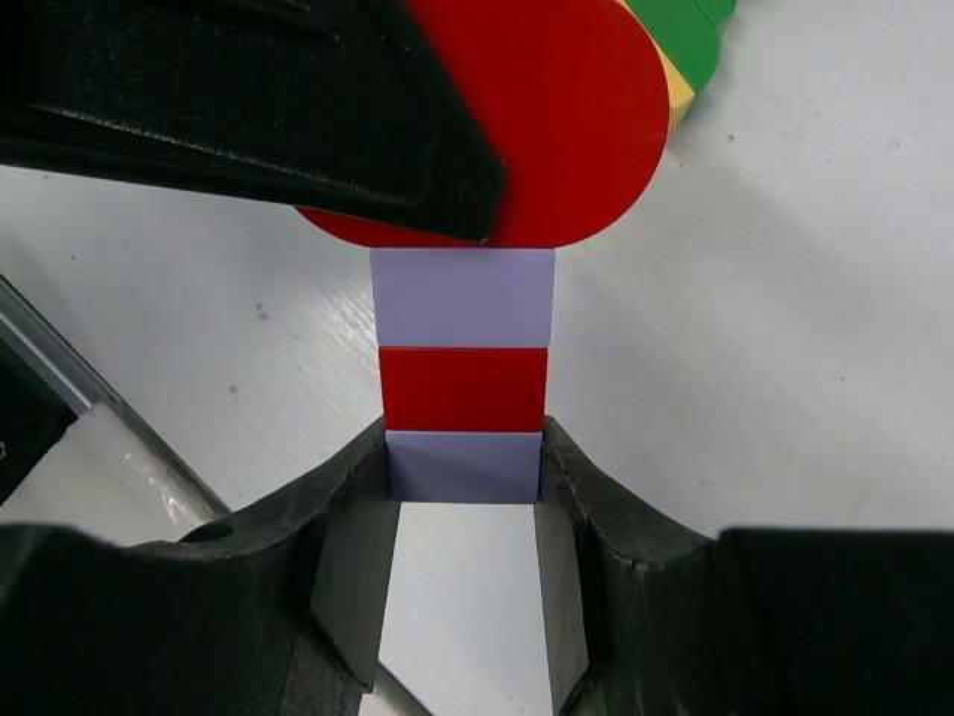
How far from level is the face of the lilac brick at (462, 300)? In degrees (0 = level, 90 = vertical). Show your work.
Normal (right, down, forward): (-0.02, 0.52, -0.85)
Up: (-0.17, 0.06, -0.98)
Result: 29°
